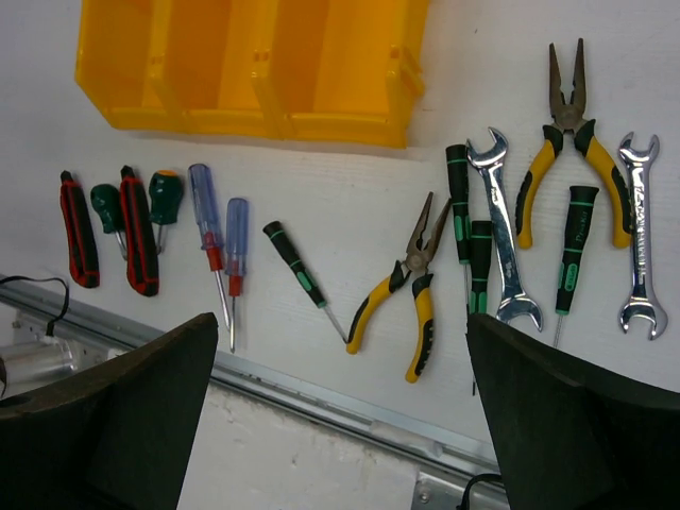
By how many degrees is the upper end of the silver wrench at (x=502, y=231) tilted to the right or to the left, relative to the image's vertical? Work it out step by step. Ends: upper (x=482, y=129); lower (x=522, y=332)
Result: To the left by 11°.
